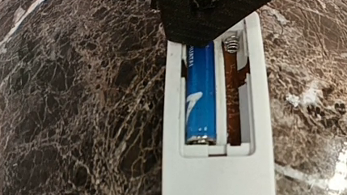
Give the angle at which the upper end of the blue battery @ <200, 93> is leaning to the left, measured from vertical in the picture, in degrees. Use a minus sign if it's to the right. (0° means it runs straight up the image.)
1
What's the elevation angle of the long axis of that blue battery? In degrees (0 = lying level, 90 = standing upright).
1 deg
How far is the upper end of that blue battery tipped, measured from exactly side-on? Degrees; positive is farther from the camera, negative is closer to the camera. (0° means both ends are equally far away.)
27
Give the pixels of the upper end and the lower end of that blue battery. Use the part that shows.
<200, 42> and <201, 143>
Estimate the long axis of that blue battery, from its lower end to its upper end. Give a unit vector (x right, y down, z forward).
[0.01, -0.91, 0.42]
